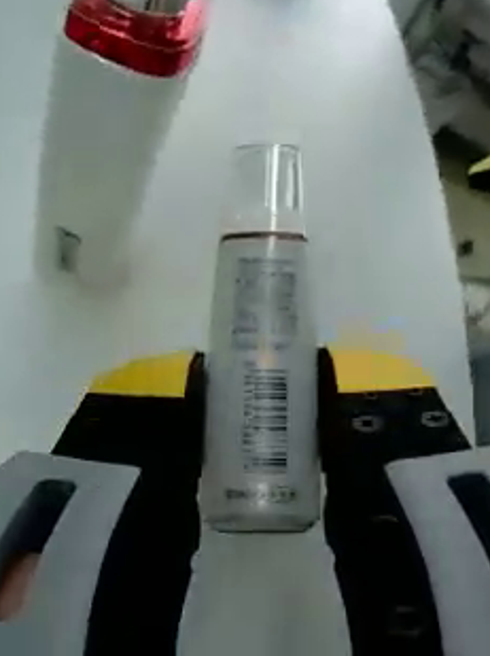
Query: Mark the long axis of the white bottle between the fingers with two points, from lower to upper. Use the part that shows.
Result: (256, 532) and (266, 145)
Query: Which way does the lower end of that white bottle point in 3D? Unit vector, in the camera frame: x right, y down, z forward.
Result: (-0.04, 0.96, -0.29)
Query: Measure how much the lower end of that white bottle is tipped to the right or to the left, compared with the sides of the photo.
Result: 1 degree to the left
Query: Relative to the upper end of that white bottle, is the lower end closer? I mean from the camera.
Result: yes
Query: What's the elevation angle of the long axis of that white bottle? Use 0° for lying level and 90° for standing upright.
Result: 11 degrees
